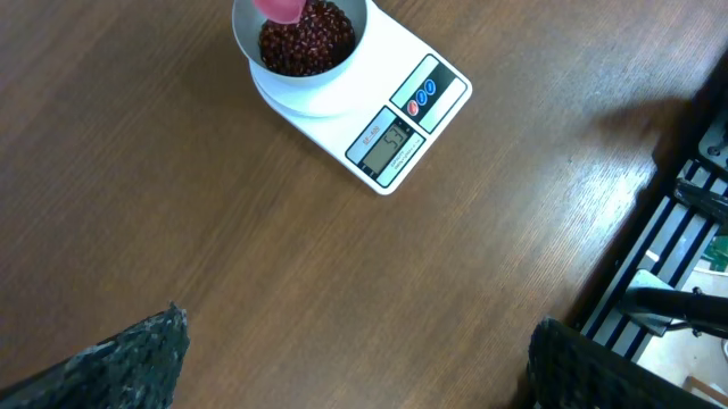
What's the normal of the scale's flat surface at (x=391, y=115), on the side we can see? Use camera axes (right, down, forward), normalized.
x=0.09, y=-0.04, z=-0.99
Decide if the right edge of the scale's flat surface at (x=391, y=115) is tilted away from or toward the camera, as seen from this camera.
away
